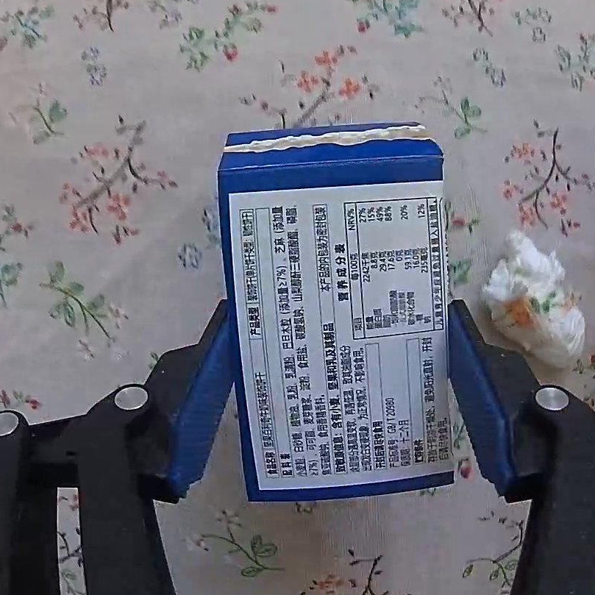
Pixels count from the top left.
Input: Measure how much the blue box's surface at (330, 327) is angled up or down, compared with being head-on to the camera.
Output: Down by 10°
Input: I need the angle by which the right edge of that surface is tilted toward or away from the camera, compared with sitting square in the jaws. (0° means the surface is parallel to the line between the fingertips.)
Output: Away from the camera by 5°
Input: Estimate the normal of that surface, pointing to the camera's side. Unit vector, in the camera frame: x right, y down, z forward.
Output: x=0.00, y=0.12, z=-0.99
